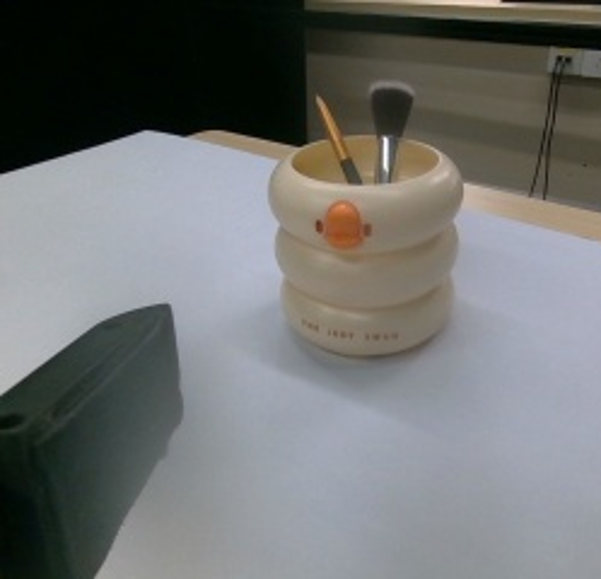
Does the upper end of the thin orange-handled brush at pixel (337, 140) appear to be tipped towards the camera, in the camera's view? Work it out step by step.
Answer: Ends: upper (317, 95); lower (356, 184)
Axis, lower to upper (right, down, forward): [-0.39, -0.92, 0.09]
Result: nope
